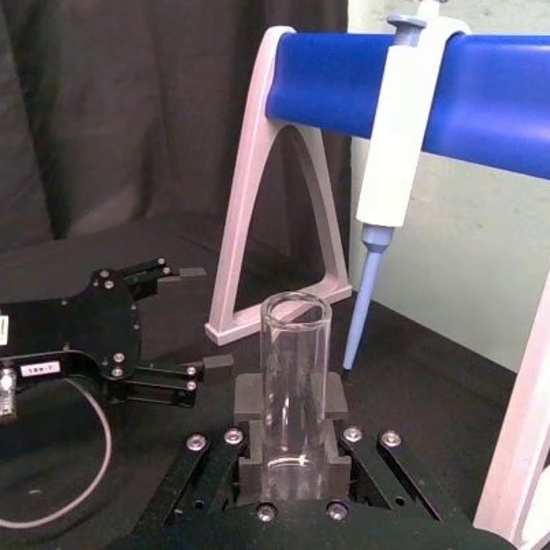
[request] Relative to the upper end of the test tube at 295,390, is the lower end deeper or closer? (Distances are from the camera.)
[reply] deeper
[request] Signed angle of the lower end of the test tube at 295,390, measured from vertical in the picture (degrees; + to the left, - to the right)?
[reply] -1
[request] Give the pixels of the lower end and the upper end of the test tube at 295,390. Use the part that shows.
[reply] 297,500 and 292,291
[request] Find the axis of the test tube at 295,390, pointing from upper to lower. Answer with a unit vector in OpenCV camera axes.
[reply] x=0.03, y=0.97, z=0.25
